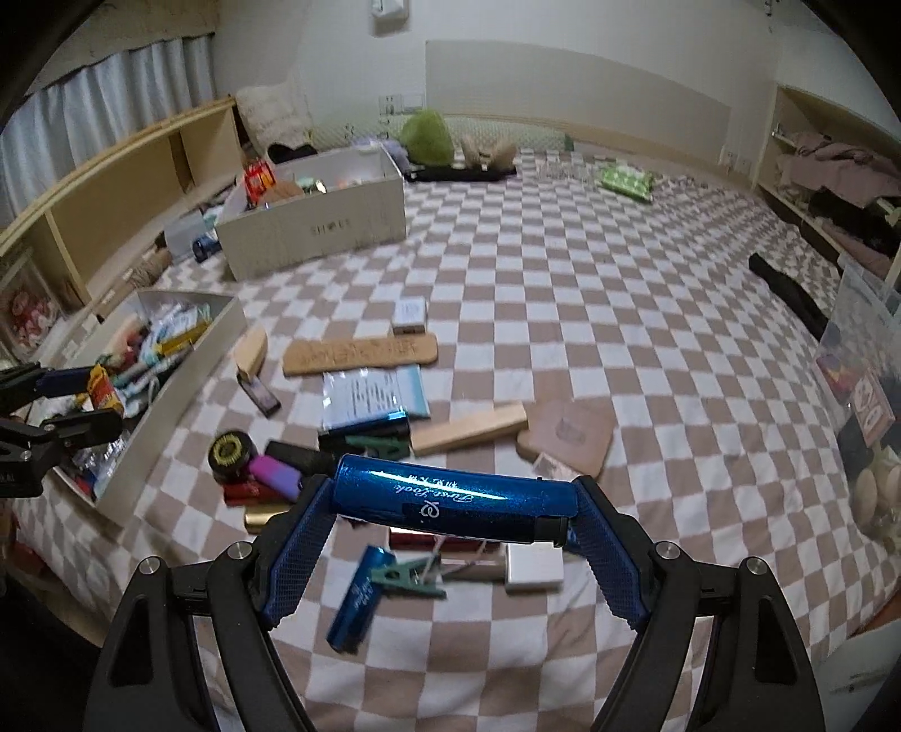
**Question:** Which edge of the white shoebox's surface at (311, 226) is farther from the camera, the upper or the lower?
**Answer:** Lower

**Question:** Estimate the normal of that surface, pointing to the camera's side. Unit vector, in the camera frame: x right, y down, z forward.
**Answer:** x=0.30, y=0.72, z=-0.63

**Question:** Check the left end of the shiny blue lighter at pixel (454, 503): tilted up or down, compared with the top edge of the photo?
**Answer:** Up

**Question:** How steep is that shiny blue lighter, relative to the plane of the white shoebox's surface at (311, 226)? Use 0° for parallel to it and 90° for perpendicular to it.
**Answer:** 26°

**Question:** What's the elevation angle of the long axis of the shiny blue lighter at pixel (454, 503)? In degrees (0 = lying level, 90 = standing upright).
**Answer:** 5°

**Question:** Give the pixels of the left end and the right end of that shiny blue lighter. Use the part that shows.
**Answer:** (333, 480) and (576, 517)

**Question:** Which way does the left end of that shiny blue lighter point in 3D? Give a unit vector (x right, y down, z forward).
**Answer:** x=-0.99, y=-0.15, z=0.06

